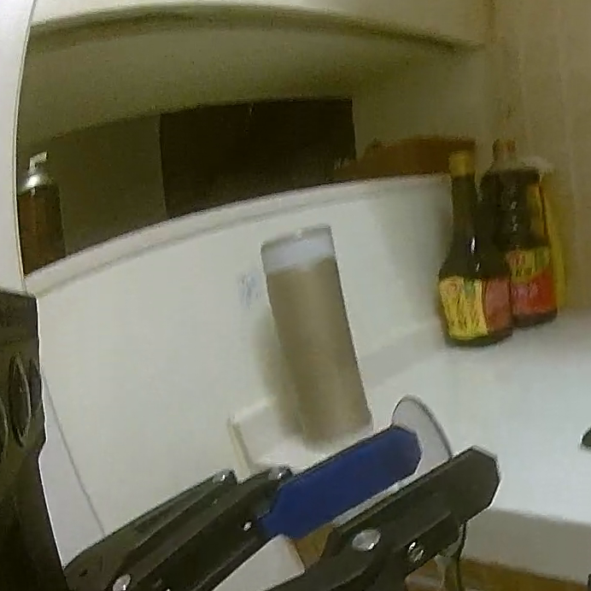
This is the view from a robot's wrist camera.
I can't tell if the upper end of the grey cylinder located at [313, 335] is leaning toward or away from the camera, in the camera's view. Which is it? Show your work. Ends: upper [293, 232]; lower [342, 437]
Axis, lower to upper (right, down, forward): x=-0.26, y=-0.96, z=-0.08
Result: toward
